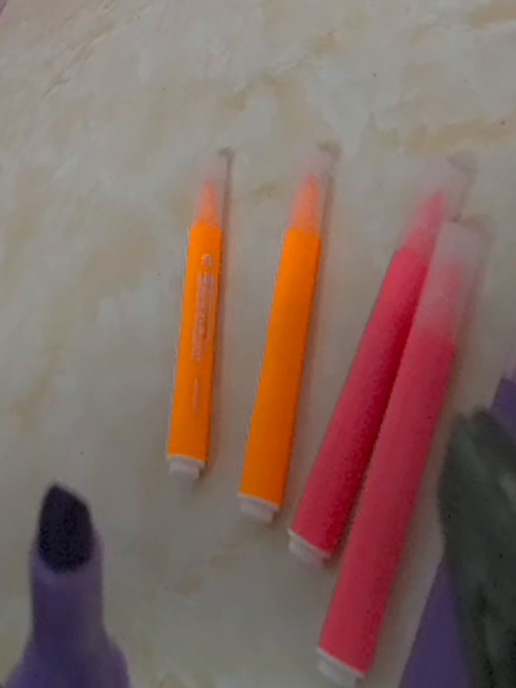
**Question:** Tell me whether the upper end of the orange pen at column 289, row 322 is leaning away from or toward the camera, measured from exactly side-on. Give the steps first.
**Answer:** Ends: upper column 319, row 147; lower column 255, row 520
Axis, lower to upper (right, down, forward): (0.22, -0.93, 0.30)
Result: away from the camera

